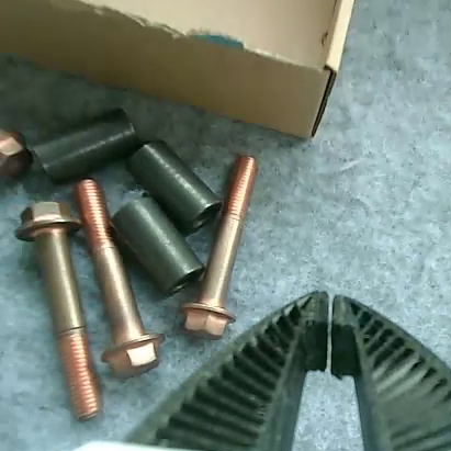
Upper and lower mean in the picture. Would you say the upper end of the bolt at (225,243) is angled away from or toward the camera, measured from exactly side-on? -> away from the camera
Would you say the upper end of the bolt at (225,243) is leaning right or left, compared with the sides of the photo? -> right
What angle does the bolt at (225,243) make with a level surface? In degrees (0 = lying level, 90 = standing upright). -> 6 deg
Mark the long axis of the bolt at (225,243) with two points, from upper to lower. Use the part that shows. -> (248,156) and (201,335)
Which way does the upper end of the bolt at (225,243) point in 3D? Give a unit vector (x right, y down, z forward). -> [0.23, -0.90, 0.37]
